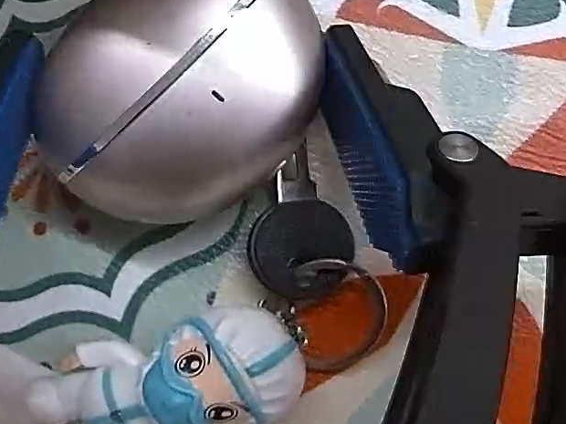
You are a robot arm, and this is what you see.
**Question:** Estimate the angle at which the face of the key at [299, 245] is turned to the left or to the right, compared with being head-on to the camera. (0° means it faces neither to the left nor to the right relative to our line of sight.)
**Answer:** 10 deg right

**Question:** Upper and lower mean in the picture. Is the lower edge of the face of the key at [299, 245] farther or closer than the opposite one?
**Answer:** closer

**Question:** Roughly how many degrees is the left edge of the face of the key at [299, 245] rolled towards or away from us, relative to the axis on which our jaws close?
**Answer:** 1 deg away

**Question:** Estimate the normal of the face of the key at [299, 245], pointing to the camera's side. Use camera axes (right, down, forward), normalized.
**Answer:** (0.14, -0.24, -0.96)

